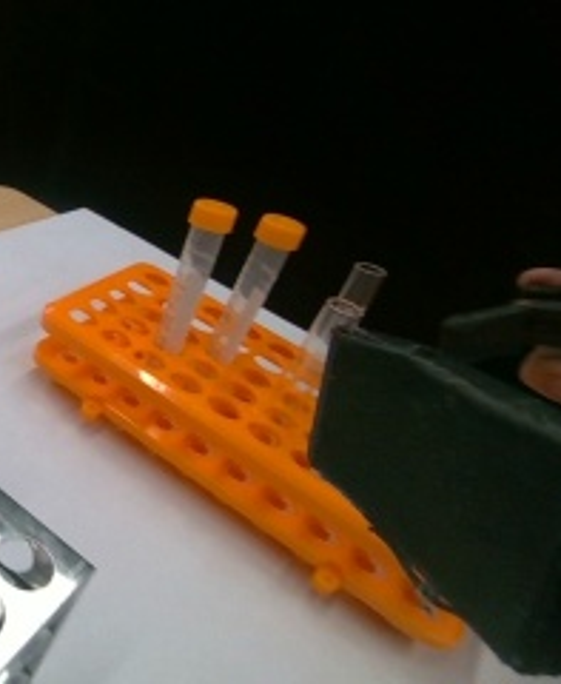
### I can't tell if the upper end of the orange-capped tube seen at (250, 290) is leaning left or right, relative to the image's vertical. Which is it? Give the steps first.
Ends: upper (287, 217); lower (216, 360)
Result: Right.

